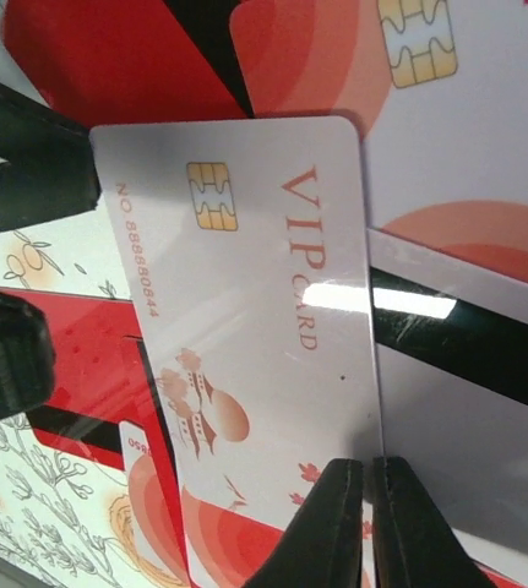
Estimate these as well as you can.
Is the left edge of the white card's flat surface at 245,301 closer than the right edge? no
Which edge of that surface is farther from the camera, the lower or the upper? lower
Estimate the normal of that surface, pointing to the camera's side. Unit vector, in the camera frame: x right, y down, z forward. x=-0.60, y=0.39, z=-0.70
